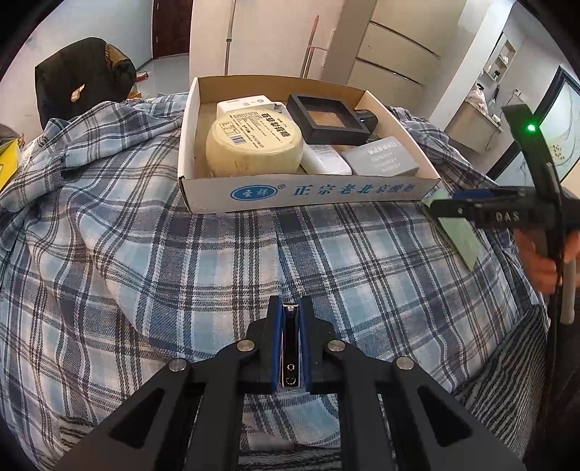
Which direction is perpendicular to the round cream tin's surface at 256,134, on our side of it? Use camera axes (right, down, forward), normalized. (0.21, -0.50, -0.84)
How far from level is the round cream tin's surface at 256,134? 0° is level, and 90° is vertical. 2 degrees
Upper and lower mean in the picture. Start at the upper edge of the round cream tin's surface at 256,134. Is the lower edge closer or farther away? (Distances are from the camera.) closer
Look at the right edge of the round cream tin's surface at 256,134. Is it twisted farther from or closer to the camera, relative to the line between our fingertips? farther
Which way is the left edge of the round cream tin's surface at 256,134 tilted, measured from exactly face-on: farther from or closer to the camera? closer
